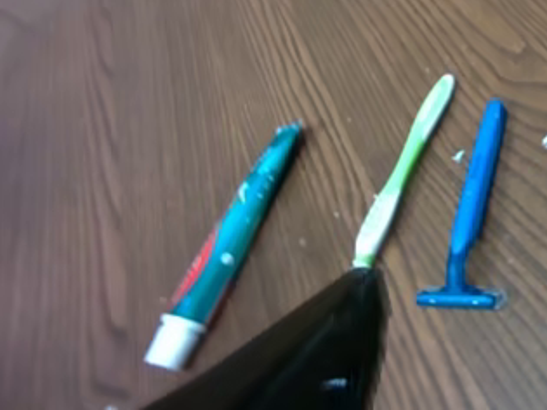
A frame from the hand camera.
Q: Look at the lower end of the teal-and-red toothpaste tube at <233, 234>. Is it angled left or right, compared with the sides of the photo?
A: Left.
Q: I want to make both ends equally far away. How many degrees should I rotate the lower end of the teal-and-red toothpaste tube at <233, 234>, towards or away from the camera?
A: Turn it away from the camera by 12°.
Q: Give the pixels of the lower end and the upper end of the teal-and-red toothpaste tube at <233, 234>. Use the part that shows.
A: <159, 366> and <296, 122>
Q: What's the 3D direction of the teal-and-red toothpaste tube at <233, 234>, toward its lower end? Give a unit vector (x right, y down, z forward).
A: [-0.41, 0.88, -0.25]
